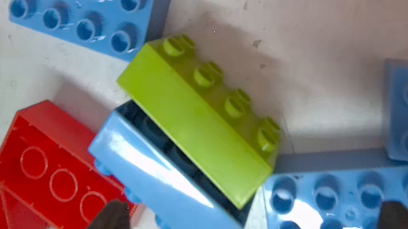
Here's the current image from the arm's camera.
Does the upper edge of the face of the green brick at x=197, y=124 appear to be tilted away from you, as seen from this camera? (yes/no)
no

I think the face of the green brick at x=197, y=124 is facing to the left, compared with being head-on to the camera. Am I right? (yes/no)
yes

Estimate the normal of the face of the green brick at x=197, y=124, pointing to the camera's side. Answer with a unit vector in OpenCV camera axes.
x=-0.27, y=0.24, z=-0.93

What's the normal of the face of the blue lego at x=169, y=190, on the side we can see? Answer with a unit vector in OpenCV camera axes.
x=-0.30, y=0.28, z=-0.91

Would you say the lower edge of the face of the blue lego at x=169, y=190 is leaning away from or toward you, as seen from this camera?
away

